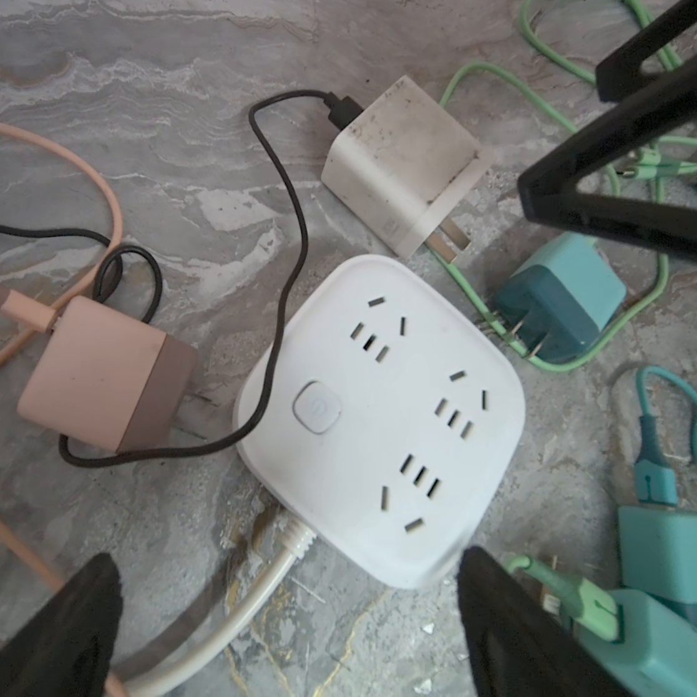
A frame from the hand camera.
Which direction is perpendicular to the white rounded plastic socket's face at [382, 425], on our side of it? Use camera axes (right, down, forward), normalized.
(0.34, -0.21, -0.92)
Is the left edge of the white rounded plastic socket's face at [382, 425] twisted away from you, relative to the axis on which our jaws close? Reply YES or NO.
NO
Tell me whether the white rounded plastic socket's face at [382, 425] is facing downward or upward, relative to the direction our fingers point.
Upward.
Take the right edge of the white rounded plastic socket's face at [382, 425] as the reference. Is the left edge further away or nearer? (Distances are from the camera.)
Nearer.
